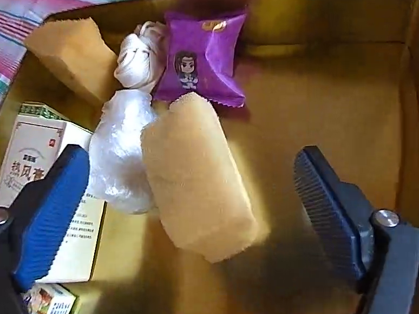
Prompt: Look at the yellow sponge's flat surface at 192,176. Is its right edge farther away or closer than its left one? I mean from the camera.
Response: closer

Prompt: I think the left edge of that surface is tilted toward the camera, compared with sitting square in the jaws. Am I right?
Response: no

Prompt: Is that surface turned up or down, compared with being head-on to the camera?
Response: up

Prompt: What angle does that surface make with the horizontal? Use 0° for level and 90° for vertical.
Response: 5 degrees

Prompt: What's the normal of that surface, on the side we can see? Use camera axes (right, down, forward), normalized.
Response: x=-0.37, y=-0.22, z=-0.90

